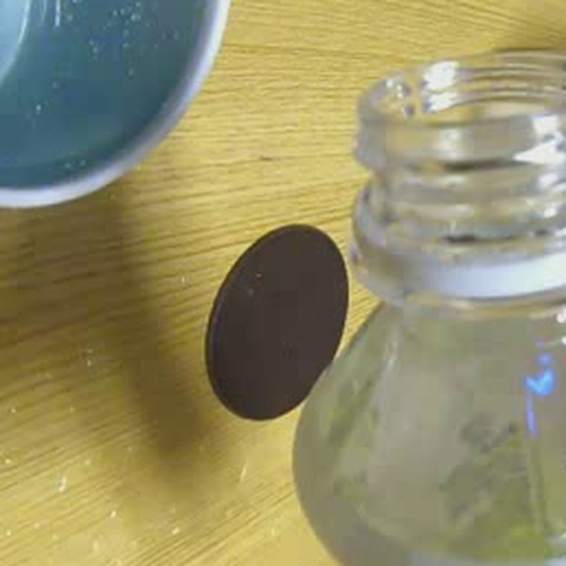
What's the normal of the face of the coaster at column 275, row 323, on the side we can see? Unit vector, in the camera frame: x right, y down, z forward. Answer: (0.72, 0.28, -0.64)
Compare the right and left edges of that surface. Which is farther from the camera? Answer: The right edge.
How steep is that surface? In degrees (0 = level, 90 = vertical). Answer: 2°.
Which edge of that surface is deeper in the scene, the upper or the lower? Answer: The lower edge.
